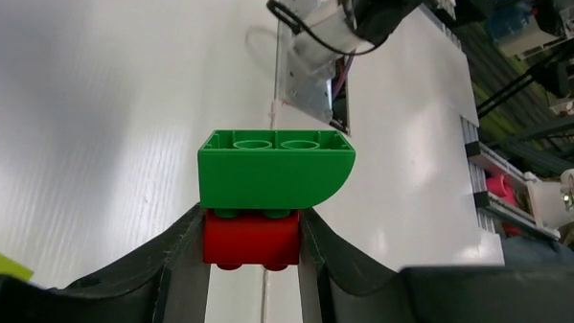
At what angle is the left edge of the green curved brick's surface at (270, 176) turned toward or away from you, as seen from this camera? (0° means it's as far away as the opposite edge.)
1 deg toward me.
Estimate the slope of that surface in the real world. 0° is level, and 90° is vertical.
54 deg.
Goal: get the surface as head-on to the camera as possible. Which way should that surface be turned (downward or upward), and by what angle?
Turn it 21 deg upward.
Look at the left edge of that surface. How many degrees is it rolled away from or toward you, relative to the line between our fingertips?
1 deg toward me.
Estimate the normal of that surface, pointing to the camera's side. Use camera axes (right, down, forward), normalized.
[0.05, 0.32, -0.95]
